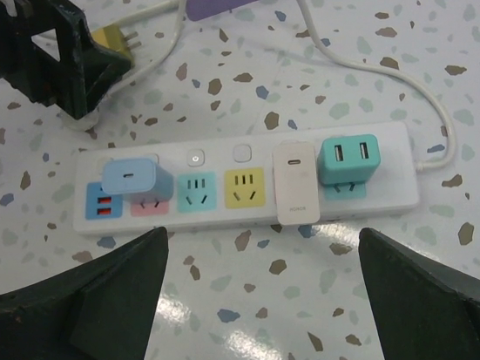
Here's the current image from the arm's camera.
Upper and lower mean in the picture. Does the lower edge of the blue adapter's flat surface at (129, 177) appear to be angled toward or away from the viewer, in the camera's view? toward
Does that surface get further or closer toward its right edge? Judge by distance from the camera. closer
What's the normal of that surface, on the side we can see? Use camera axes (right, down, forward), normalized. x=-0.15, y=-0.26, z=-0.95
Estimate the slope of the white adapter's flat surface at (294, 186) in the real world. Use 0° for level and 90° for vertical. 8°
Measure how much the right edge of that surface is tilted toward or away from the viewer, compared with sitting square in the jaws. 4° toward
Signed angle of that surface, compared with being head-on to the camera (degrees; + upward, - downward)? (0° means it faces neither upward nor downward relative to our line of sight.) 7
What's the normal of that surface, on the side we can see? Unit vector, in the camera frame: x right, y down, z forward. x=-0.15, y=-0.14, z=-0.98
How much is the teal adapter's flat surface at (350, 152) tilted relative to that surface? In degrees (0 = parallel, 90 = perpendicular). 10°
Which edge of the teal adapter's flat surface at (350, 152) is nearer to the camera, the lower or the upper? lower
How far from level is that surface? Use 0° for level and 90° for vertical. 3°
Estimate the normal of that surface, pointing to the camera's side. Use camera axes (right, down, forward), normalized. x=-0.14, y=-0.30, z=-0.94
